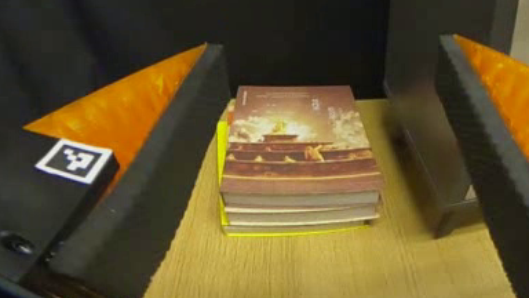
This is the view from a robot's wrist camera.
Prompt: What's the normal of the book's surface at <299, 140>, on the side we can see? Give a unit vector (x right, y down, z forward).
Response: (0.00, -0.72, -0.70)

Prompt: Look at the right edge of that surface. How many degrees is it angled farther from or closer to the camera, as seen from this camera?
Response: Farther by 2 degrees.

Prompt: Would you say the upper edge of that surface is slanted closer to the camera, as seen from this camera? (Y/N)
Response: N

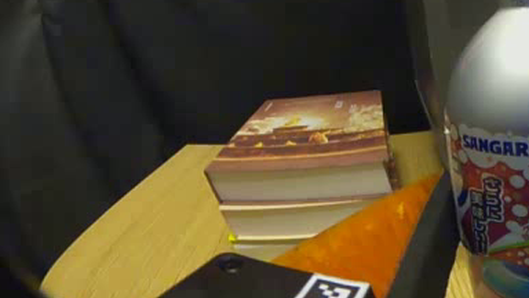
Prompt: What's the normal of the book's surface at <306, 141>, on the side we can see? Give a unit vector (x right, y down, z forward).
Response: (-0.21, -0.90, -0.38)

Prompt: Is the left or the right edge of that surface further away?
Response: Left.

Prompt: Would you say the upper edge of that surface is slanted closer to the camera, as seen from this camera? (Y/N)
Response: N

